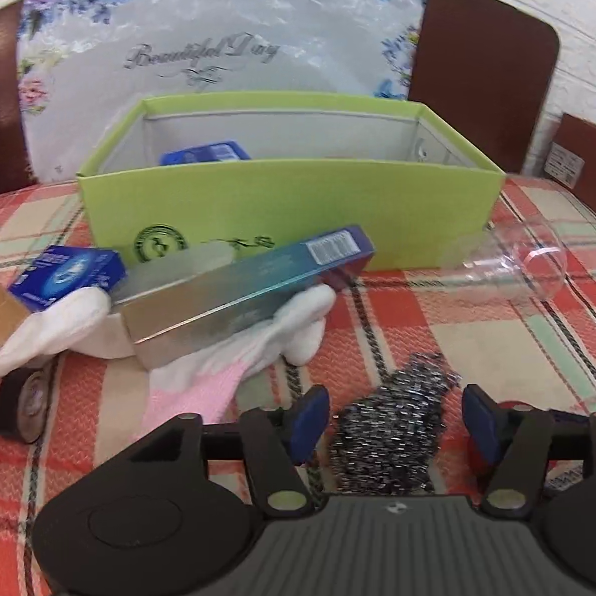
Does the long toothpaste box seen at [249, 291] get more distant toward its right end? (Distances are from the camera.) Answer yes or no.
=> Yes.
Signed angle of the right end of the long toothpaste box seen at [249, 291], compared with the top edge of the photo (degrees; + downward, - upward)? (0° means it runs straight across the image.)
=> -24
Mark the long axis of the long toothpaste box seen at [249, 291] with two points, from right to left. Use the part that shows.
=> [371, 240] and [132, 346]
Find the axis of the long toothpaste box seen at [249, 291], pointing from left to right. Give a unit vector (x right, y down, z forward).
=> (0.87, -0.39, 0.31)
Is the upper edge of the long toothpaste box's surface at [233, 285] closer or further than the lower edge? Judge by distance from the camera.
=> Further.
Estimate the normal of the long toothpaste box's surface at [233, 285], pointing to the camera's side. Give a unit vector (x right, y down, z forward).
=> (0.15, -0.48, -0.86)
